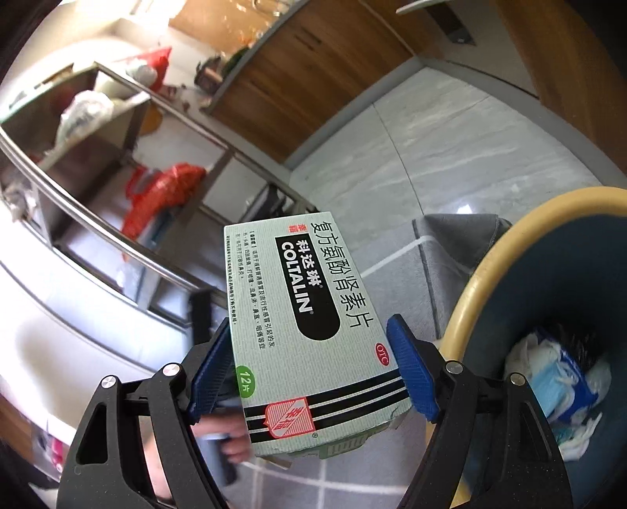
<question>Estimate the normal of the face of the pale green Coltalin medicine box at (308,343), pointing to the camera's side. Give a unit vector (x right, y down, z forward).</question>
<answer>[0.12, -0.66, -0.74]</answer>
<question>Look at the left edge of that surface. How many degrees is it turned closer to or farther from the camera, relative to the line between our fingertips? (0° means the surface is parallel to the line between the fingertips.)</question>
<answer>7 degrees closer</answer>
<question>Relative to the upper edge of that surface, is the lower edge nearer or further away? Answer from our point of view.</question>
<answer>nearer</answer>
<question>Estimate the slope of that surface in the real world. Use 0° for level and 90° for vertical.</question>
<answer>54 degrees</answer>
